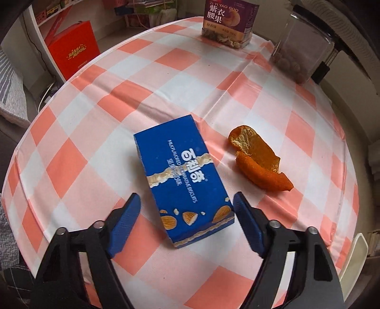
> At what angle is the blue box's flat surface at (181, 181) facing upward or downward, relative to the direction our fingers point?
up by 36 deg
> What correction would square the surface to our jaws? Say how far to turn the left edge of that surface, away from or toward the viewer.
0 deg
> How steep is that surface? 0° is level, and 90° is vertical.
2 deg
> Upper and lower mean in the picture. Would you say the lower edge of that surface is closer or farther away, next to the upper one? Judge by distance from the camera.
closer
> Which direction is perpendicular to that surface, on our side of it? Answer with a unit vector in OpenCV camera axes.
[0.03, -0.37, -0.93]
